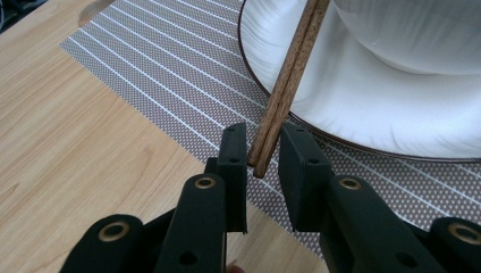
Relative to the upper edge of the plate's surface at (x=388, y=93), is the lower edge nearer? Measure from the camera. yes
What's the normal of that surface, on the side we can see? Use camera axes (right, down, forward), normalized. (-0.18, -0.46, -0.87)
